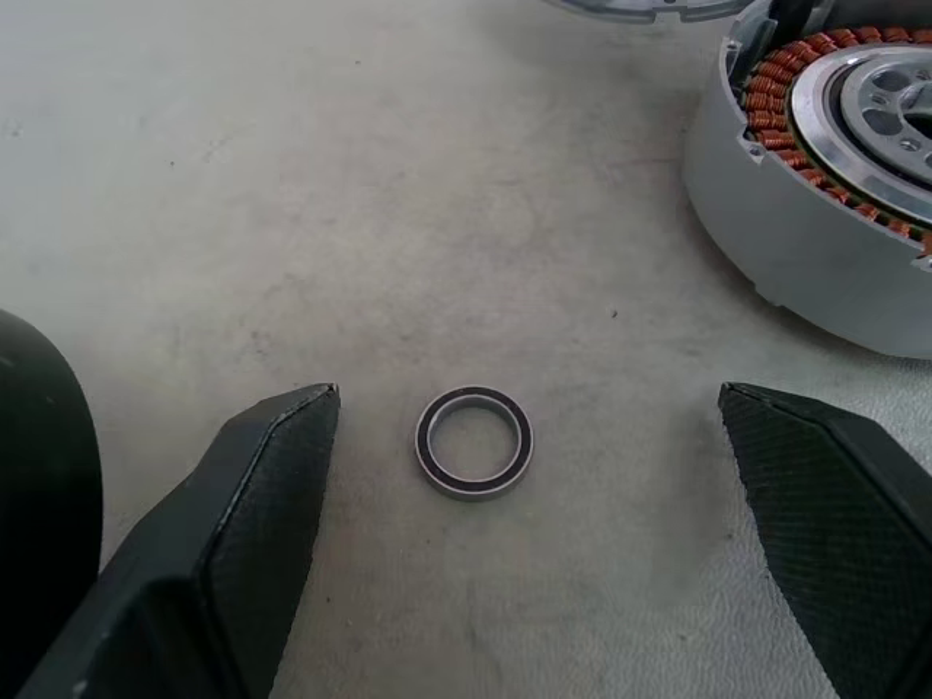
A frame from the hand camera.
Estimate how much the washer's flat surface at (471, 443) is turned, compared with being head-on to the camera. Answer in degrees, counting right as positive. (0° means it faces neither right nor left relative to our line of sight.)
1
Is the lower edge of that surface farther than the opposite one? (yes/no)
No
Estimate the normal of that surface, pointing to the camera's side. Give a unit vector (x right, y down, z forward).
(0.01, -0.56, -0.83)
